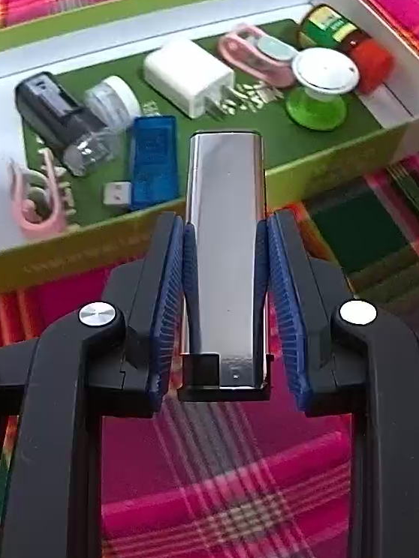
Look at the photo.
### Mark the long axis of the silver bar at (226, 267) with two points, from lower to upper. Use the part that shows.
(226, 402) and (225, 132)

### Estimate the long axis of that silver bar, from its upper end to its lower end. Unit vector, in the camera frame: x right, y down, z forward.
x=-0.02, y=0.90, z=-0.43

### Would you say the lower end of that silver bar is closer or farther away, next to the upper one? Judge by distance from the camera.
closer

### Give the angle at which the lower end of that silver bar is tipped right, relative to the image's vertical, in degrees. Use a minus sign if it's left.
0

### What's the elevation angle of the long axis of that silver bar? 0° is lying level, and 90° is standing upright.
3 degrees

